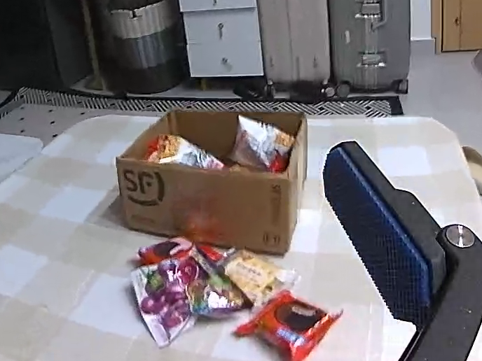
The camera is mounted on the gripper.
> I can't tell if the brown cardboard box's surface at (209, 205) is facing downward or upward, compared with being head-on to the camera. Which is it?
down
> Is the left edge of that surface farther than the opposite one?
yes
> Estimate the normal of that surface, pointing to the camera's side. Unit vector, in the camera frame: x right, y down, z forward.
x=-0.31, y=0.53, z=-0.79
